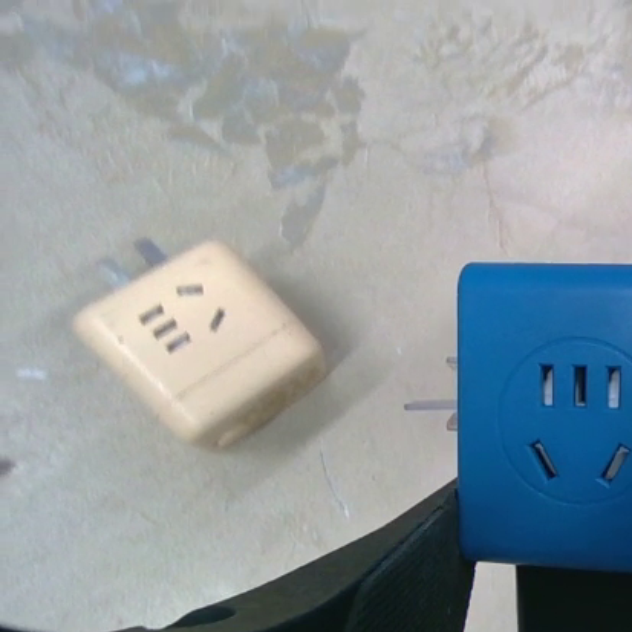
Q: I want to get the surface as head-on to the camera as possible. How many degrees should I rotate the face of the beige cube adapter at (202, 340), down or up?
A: turn it down by 13°
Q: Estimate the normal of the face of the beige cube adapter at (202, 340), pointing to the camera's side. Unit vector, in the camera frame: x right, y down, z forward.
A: (-0.04, -0.25, -0.97)
